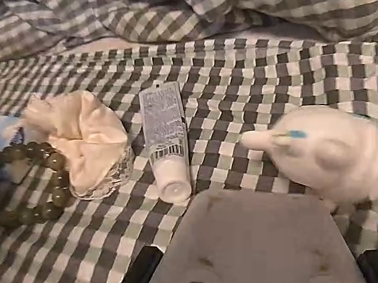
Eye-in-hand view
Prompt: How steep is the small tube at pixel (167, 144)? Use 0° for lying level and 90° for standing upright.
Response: 5°

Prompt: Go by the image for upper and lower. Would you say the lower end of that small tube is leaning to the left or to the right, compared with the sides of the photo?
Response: right

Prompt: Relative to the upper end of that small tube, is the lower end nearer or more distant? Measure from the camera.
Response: nearer

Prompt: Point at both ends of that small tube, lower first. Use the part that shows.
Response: (178, 204) and (157, 84)

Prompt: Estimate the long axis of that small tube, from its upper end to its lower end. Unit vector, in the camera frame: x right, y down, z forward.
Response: x=0.15, y=0.61, z=-0.78

